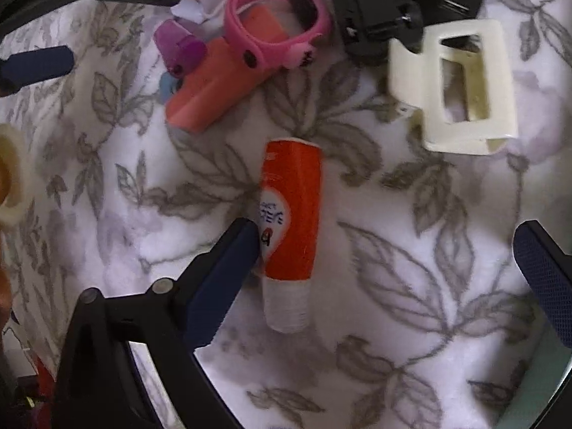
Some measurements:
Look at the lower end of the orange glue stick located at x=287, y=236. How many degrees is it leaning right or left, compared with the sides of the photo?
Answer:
Left by 2 degrees.
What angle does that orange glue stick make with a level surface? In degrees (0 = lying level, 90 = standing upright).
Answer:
8 degrees.
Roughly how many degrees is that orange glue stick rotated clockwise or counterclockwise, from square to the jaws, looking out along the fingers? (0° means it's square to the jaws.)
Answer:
Clockwise by 3 degrees.
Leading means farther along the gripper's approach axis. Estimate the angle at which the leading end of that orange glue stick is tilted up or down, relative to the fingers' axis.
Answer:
Up by 66 degrees.
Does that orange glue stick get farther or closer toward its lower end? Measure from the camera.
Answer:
Farther.
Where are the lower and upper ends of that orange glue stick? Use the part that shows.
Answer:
x=288, y=333 and x=293, y=138
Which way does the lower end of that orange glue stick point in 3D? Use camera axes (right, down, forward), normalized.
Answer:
x=-0.06, y=0.99, z=0.12
